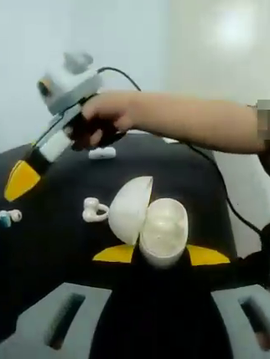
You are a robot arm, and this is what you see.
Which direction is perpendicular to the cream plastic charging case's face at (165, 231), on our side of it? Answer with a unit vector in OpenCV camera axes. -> x=0.06, y=-0.70, z=-0.71
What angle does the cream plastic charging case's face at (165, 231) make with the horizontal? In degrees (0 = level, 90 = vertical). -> 24 degrees
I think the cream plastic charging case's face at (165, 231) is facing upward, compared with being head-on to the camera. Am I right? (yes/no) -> yes
